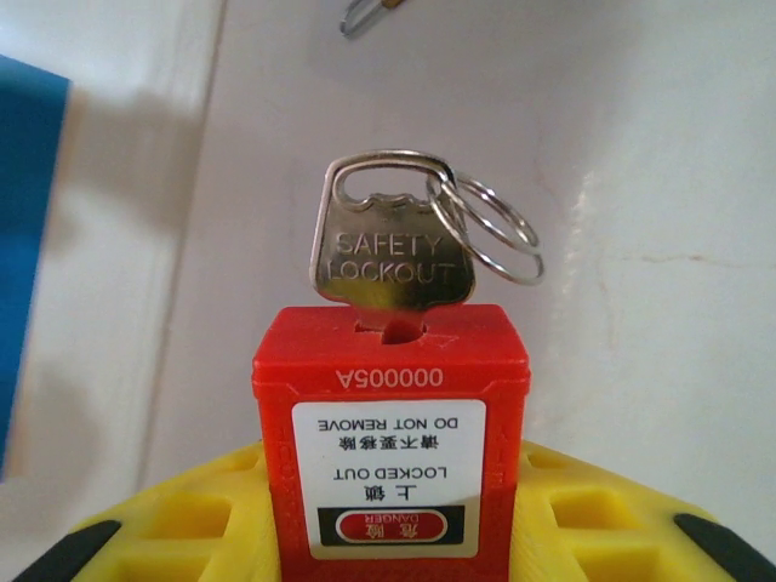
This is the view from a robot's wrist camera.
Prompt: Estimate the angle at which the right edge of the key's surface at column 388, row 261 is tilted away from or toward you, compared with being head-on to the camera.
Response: toward by 7 degrees

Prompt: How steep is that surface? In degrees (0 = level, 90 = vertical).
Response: 40 degrees

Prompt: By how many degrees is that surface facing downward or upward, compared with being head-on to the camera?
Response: up by 6 degrees

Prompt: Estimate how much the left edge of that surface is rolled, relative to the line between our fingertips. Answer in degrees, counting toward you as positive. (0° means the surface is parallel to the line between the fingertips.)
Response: -6

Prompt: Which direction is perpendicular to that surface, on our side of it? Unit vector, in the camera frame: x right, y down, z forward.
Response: (-0.12, -0.04, -0.99)

